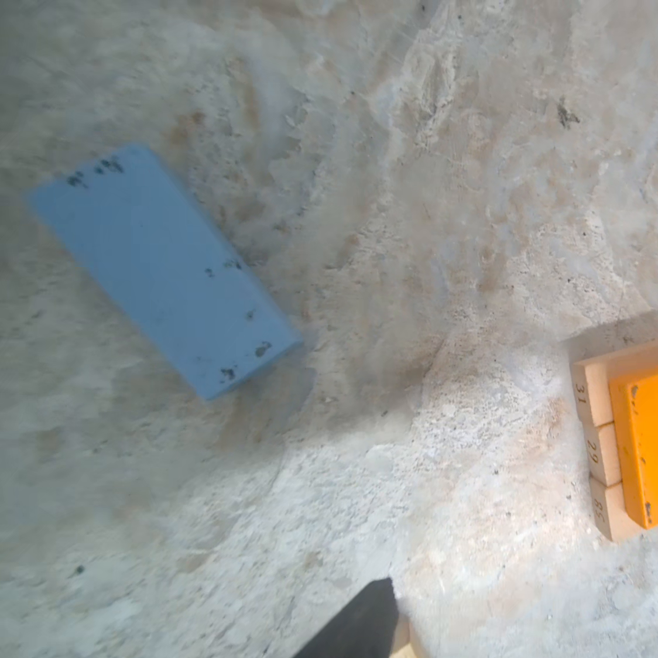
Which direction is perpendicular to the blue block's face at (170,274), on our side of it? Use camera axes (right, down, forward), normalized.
(-0.13, 0.00, -0.99)
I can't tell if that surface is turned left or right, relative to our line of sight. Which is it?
left
